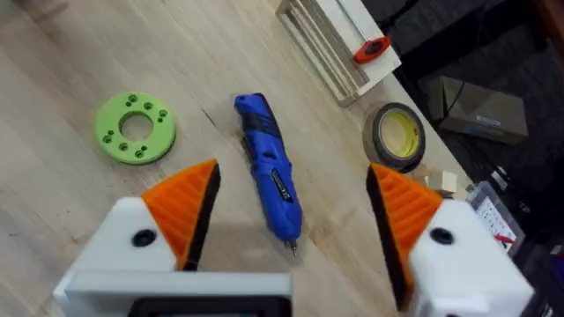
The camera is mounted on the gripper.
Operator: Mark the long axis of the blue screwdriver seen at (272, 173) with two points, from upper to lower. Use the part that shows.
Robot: (249, 92) and (295, 255)
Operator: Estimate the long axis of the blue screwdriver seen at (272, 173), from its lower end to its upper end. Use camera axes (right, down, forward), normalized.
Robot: (-0.27, -0.96, 0.11)
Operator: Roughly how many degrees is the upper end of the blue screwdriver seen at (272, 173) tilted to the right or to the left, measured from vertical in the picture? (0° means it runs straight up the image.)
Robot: Left by 16 deg
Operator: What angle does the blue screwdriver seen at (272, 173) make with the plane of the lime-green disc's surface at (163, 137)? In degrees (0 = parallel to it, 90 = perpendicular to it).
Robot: 2 deg
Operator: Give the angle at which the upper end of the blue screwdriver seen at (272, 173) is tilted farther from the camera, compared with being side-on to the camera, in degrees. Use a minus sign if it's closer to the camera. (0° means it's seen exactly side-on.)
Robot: 5
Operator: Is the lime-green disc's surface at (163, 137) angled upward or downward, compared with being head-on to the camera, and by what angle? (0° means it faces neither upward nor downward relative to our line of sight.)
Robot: Up by 13 deg
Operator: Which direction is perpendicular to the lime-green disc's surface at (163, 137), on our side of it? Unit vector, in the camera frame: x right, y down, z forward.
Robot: (0.35, -0.17, -0.92)
